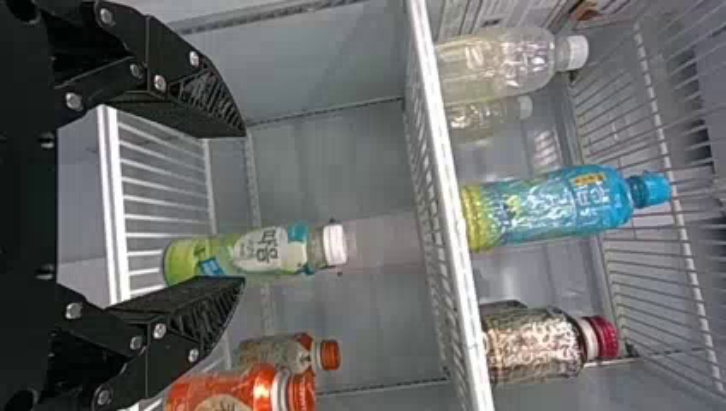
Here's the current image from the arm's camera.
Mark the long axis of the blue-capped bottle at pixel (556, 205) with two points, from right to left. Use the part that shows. (670, 186) and (464, 220)
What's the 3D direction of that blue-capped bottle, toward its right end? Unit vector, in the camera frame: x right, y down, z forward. [0.99, -0.16, -0.03]
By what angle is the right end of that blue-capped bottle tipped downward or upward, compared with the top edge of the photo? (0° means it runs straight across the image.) upward by 9°
